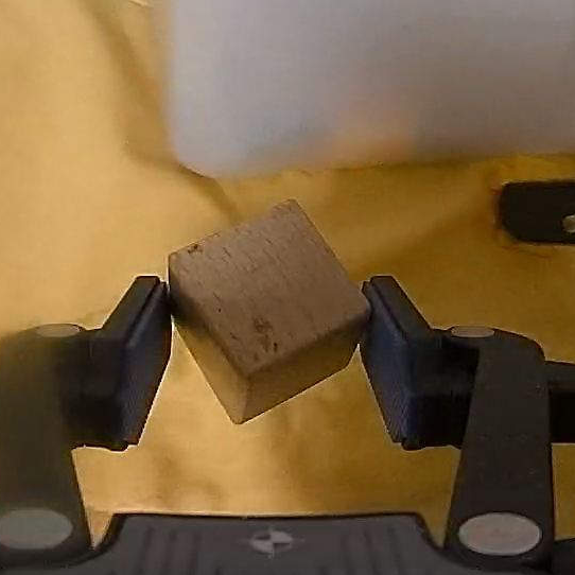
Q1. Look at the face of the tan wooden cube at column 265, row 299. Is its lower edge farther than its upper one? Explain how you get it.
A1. Normal (right, down, forward): [0.06, -0.45, -0.89]
Result: No.

